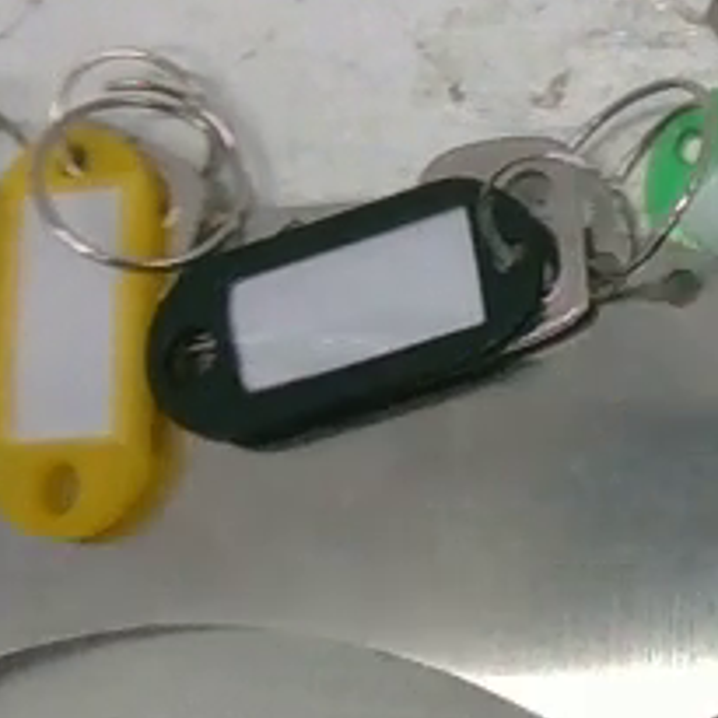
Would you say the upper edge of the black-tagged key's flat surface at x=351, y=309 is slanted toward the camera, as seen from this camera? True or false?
false
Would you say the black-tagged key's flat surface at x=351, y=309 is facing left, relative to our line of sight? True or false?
true
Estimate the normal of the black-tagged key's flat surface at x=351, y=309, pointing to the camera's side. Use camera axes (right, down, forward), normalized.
[-0.42, -0.17, -0.89]
